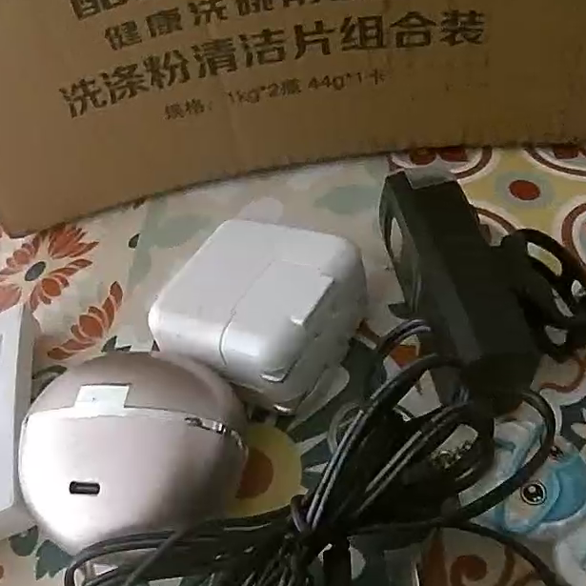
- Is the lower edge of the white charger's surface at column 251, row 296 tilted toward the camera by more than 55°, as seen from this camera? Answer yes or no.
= no
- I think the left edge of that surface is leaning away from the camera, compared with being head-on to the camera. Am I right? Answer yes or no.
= yes
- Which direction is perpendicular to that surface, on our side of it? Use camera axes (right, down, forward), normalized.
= x=-0.21, y=-0.67, z=-0.71
